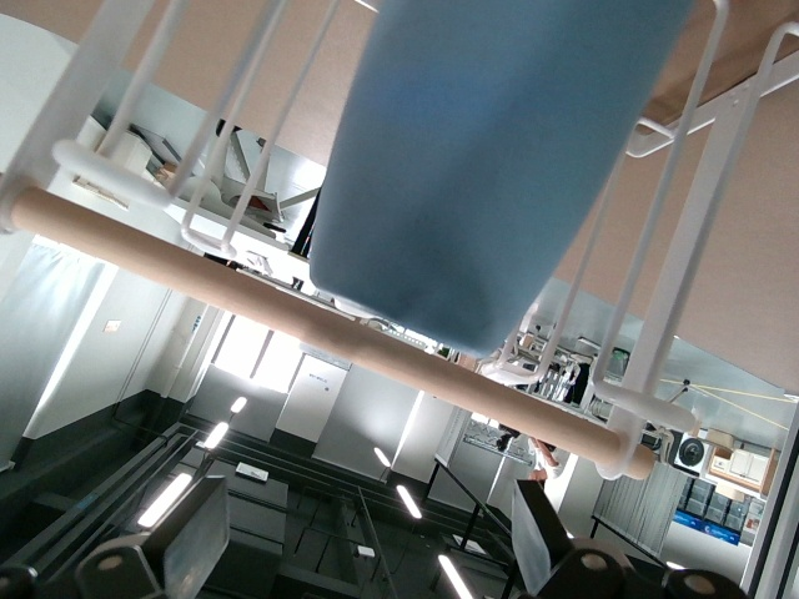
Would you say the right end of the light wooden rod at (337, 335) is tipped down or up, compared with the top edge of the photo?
down

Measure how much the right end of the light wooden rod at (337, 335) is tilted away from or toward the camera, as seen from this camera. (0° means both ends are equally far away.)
6 degrees away from the camera

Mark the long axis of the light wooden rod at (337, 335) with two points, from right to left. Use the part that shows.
(622, 451) and (12, 201)

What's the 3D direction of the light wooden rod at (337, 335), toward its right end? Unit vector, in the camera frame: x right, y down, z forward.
x=0.90, y=0.39, z=0.17

